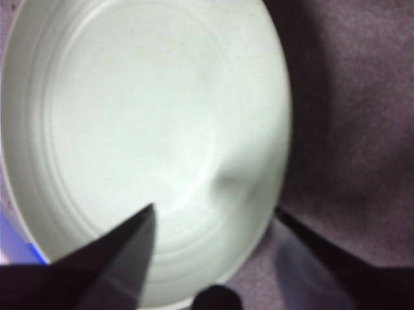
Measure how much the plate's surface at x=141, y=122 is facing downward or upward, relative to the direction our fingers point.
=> Up by 16 degrees.
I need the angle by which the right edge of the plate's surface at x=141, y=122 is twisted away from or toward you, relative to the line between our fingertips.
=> Toward by 28 degrees.
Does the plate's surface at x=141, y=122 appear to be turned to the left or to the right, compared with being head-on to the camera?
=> Left.
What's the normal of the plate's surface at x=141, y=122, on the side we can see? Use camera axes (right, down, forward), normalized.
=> [-0.48, 0.08, -0.87]
